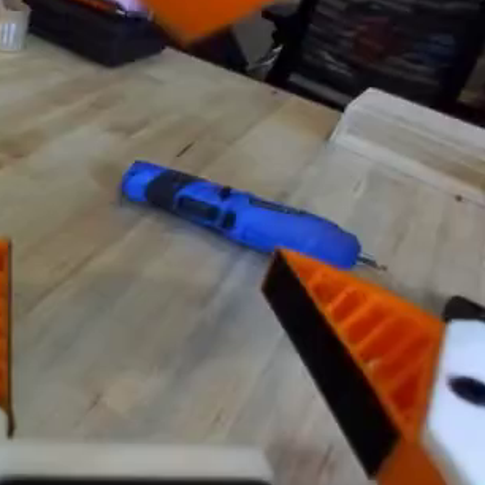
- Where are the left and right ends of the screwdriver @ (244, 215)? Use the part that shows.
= (124, 174) and (385, 263)
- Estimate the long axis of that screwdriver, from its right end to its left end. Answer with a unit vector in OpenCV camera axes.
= (-0.93, -0.36, -0.03)
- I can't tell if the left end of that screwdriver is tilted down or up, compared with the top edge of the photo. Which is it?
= up
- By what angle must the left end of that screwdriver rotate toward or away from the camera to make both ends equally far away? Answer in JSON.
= {"turn": "away", "degrees": 1}
